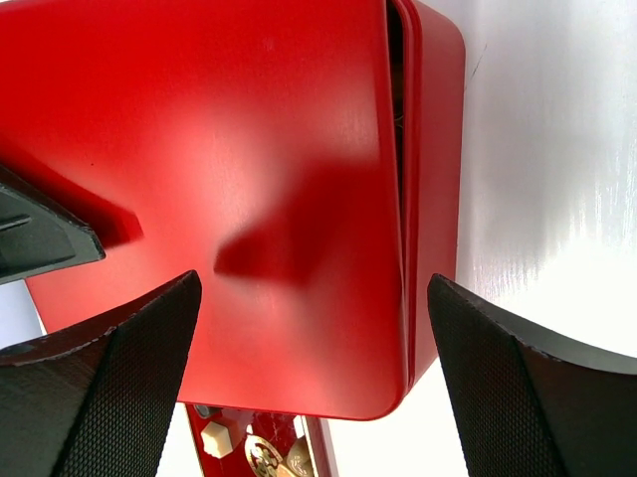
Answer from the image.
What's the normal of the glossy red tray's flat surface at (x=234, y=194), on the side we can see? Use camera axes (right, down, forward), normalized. [-0.26, 0.34, -0.90]
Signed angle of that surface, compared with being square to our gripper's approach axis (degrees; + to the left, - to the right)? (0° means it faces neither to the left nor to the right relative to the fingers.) 17
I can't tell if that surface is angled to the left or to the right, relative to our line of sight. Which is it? to the left
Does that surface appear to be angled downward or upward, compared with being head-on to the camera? downward
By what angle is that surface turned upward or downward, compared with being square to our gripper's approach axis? 29° upward
